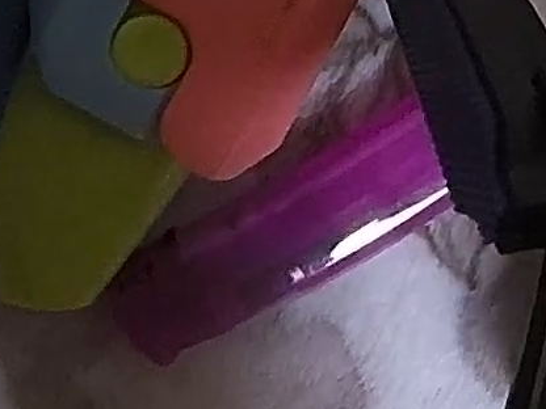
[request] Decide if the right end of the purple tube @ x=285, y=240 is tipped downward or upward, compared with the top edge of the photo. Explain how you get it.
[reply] Ends: right x=448, y=144; left x=113, y=319
Result: up
